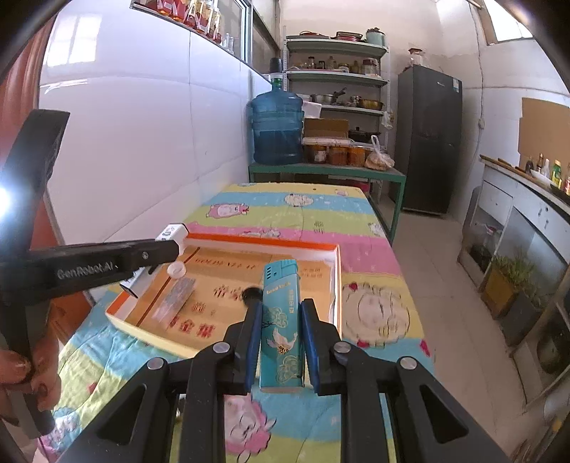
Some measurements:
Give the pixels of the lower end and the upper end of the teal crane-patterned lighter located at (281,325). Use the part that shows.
(280,390) and (282,259)
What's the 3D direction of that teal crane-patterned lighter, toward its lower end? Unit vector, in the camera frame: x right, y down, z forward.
(0.00, 0.68, -0.73)
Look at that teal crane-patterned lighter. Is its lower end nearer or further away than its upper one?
Nearer
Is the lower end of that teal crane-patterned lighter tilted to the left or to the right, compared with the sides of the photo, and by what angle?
1 deg left
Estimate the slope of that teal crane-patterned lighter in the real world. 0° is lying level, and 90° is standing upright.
14 deg
